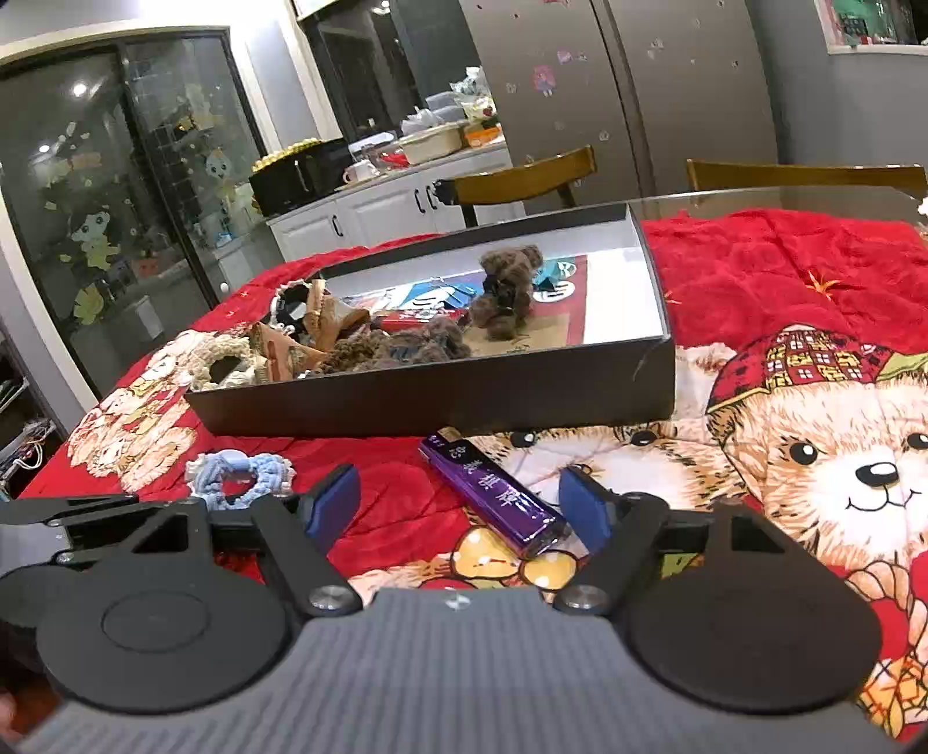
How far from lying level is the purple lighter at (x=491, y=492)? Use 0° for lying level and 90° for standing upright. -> 0°.
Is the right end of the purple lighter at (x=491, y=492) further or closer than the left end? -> Closer.
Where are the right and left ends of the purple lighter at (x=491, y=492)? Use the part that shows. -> (x=553, y=550) and (x=431, y=432)
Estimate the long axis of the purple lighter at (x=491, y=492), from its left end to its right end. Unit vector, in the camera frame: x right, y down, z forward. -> [0.50, 0.35, -0.79]
